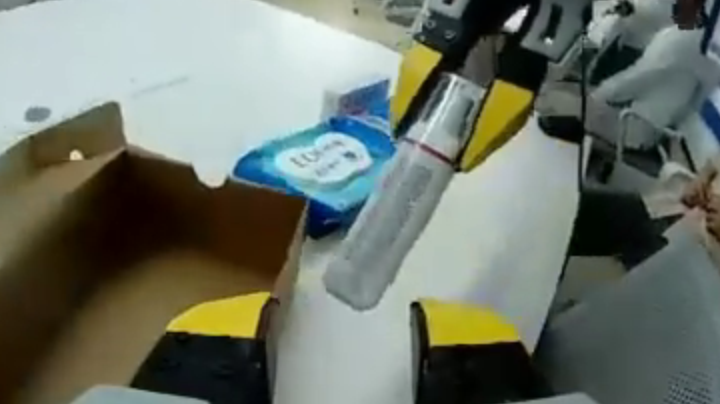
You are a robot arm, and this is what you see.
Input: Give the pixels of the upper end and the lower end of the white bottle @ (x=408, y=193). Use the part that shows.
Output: (x=468, y=81) and (x=342, y=301)
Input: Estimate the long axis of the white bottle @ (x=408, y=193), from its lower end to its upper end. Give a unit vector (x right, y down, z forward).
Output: x=0.50, y=-0.86, z=-0.04
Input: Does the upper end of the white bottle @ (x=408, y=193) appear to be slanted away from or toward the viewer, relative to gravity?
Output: Away from the viewer.
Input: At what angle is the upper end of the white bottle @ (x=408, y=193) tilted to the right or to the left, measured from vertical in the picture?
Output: 30° to the right.
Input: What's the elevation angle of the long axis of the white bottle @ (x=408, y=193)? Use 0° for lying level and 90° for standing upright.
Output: 51°.
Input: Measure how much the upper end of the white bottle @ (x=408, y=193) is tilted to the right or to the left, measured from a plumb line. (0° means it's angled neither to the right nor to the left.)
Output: 13° to the right.
